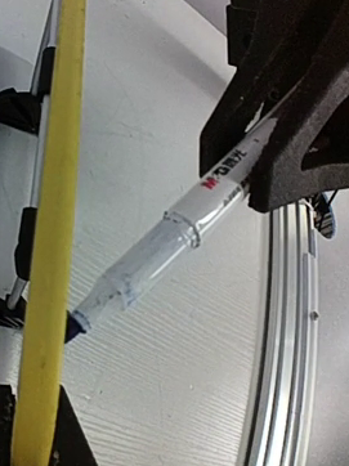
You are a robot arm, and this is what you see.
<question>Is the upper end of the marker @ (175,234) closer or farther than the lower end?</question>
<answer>farther</answer>
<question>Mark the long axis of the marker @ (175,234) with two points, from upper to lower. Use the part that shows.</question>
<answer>(278,122) and (64,338)</answer>
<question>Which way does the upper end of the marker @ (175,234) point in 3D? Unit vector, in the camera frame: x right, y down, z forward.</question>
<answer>[0.64, -0.63, 0.44]</answer>
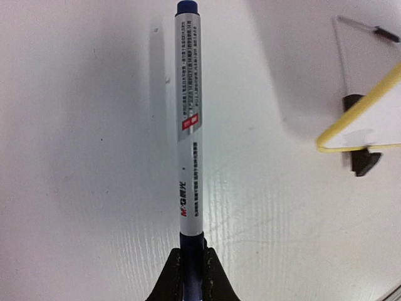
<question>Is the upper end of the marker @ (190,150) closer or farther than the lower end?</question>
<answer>closer</answer>
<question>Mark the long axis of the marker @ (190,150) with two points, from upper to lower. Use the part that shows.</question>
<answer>(186,0) and (195,300)</answer>
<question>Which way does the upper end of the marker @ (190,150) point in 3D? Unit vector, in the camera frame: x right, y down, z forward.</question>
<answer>[-0.02, -0.99, -0.11]</answer>
